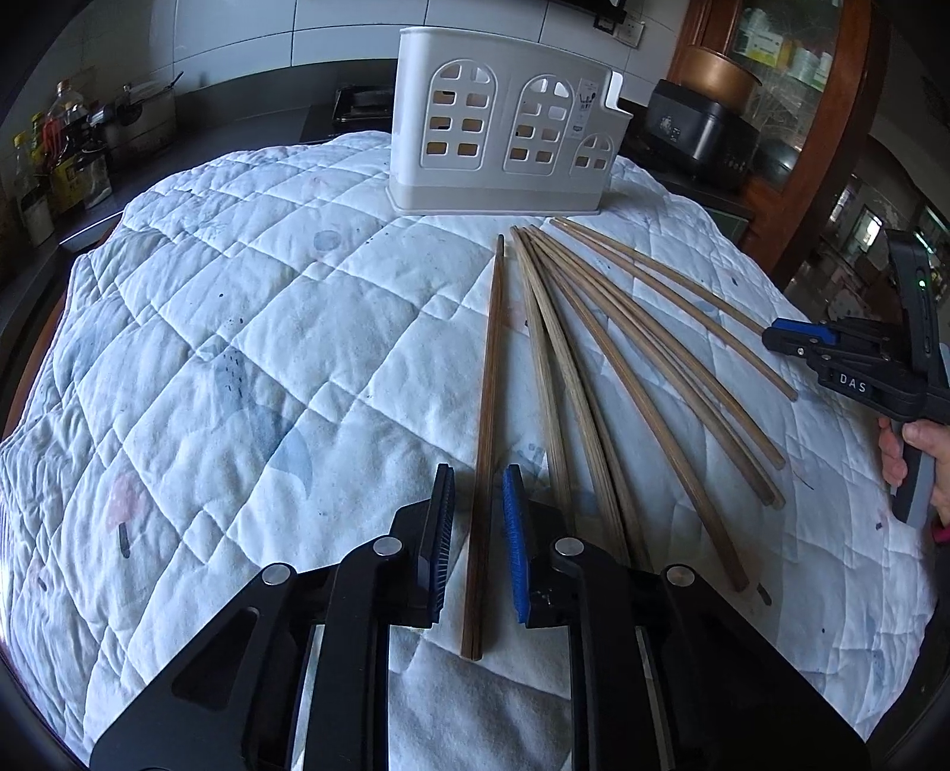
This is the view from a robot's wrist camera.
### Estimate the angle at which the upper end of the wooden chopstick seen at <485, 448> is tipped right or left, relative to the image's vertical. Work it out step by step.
Ends: upper <500, 234>; lower <468, 660>
Result: 4 deg right.

